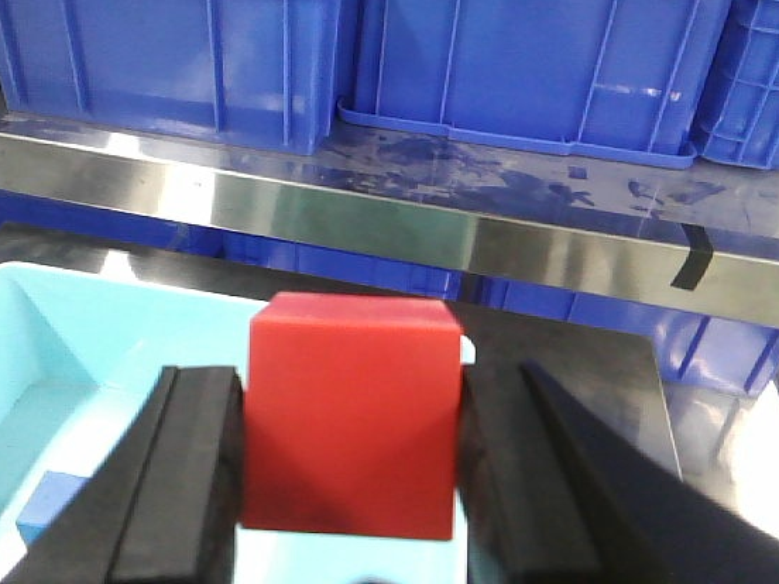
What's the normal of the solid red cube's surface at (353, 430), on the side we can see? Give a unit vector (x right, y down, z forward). x=0.10, y=0.31, z=-0.94
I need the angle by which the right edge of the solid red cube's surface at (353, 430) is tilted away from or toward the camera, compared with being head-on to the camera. 4° away
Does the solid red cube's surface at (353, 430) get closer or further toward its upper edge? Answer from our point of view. closer
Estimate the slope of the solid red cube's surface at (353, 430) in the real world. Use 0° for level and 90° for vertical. 70°
